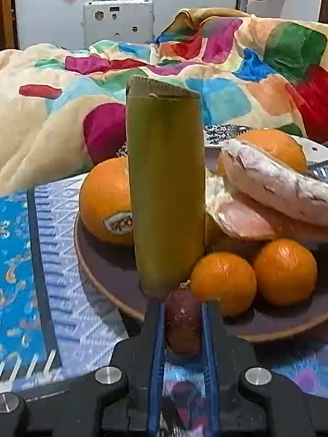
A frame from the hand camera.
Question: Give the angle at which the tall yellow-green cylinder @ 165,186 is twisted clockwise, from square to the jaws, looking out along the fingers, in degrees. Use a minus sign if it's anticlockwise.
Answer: -1

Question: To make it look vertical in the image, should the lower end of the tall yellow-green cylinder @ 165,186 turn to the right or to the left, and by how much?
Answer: turn it 1 degree left

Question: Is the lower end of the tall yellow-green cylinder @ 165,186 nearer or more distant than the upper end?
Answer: more distant

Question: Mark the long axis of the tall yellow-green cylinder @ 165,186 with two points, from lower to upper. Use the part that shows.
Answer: 169,297 and 163,75

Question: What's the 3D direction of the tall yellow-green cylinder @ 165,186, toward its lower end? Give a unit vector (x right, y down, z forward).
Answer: (0.03, 0.91, 0.42)

